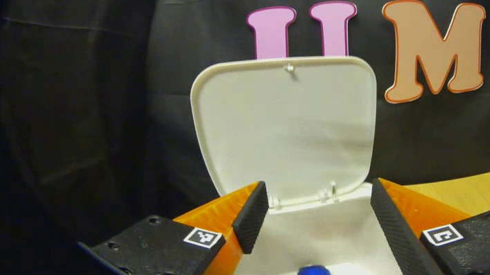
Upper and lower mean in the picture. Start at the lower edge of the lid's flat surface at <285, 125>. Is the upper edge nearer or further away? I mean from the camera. Nearer.
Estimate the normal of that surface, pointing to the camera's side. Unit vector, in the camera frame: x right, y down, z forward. x=0.03, y=0.43, z=-0.90
